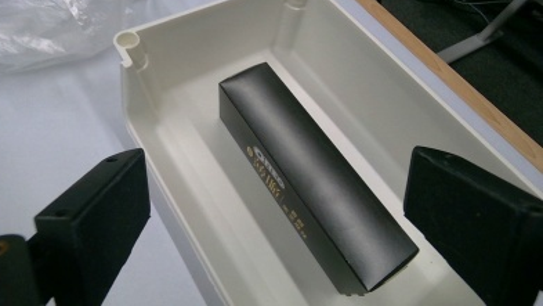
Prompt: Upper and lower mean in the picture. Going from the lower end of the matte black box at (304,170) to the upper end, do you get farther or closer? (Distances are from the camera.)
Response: Farther.

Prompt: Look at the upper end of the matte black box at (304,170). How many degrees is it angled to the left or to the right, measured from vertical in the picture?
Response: Left by 36 deg.

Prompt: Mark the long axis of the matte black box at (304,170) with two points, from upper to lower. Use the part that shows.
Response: (233,73) and (385,281)

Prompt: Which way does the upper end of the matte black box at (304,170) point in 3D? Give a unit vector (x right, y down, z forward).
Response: (-0.56, -0.79, 0.26)

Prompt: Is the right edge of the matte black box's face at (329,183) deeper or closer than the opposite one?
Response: Deeper.

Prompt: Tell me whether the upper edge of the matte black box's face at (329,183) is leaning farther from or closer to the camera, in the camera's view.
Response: Farther.

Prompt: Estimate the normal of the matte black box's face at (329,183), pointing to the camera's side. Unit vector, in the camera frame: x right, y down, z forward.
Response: (0.12, -0.40, -0.91)

